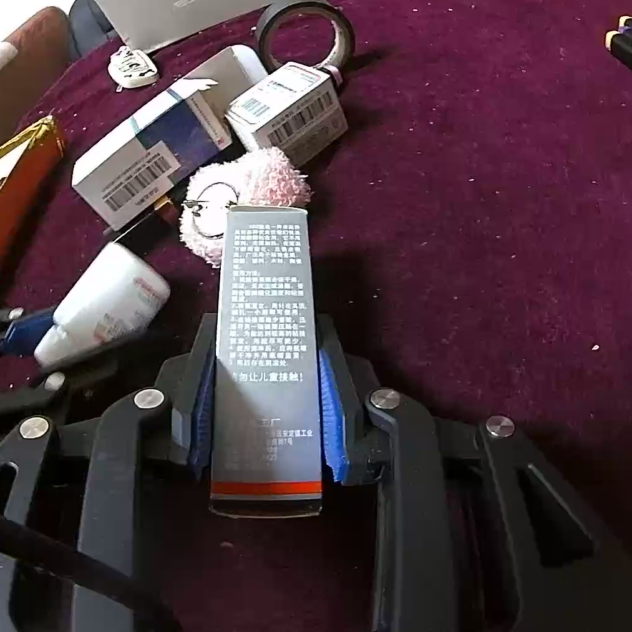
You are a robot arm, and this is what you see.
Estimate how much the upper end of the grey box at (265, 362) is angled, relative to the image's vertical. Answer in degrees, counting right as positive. 1
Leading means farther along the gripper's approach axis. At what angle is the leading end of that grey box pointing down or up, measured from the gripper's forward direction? Up by 38°
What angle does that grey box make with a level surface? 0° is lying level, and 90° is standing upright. 1°
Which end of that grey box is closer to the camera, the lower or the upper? Lower
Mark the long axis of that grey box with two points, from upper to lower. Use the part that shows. (268, 206) and (263, 517)
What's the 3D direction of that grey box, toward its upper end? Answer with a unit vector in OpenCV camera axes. x=-0.05, y=-0.91, z=0.41
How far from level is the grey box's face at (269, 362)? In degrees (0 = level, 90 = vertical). 24°
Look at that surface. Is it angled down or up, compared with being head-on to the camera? Up
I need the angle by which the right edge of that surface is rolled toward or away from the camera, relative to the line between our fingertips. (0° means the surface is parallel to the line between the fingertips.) 0°
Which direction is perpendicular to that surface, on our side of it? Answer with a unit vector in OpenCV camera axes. x=0.12, y=-0.41, z=-0.90
